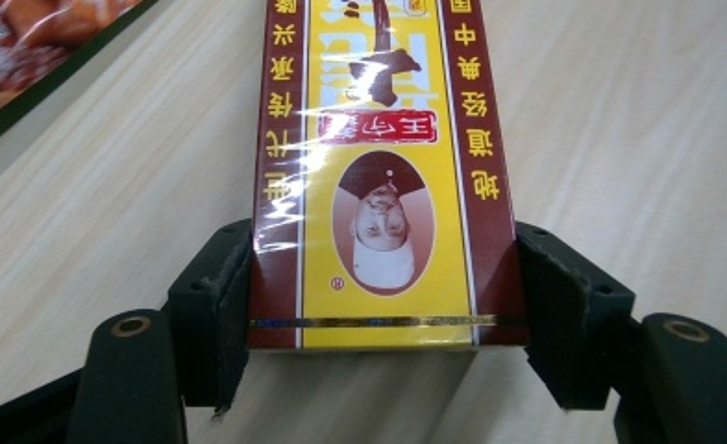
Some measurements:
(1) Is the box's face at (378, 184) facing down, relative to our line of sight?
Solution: Nope.
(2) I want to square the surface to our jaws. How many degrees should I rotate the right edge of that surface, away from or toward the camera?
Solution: Turn it away from the camera by 1 degree.
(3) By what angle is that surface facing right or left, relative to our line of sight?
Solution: Right by 4 degrees.
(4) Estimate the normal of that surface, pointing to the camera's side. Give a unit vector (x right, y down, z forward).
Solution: (0.03, -0.34, -0.94)
